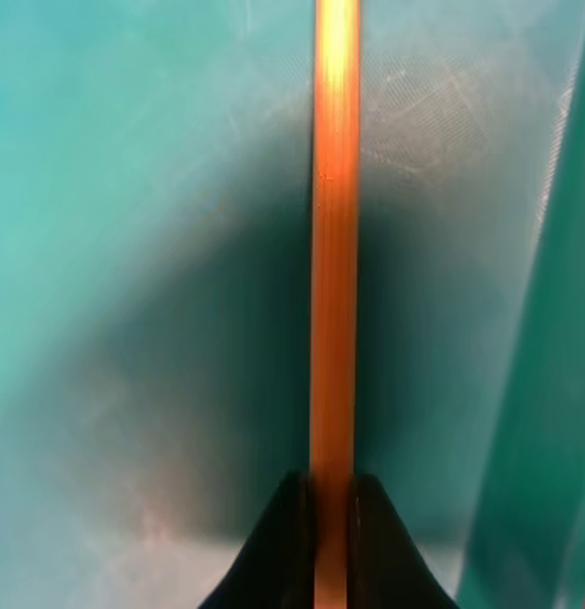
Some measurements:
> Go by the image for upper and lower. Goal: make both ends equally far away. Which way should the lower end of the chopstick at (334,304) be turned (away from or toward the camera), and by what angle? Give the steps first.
Ends: lower (329,608); upper (339,0)
Axis, upper to lower (right, down, forward): (-0.01, 1.00, 0.06)
Result: Turn it 5° toward the camera
